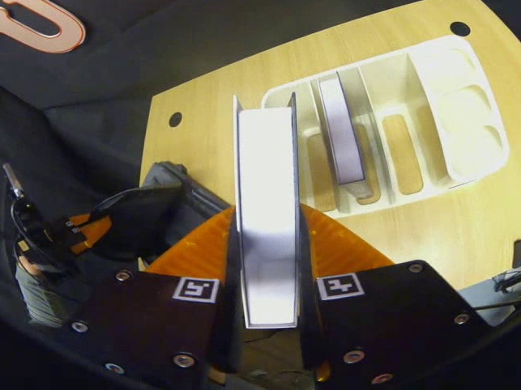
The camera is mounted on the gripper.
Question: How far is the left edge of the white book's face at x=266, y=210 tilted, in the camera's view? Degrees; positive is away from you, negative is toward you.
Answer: 2

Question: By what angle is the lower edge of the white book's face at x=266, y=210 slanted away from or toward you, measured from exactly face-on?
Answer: 5° away from me

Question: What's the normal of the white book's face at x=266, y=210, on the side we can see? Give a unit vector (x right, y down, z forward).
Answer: x=-0.06, y=0.02, z=-1.00

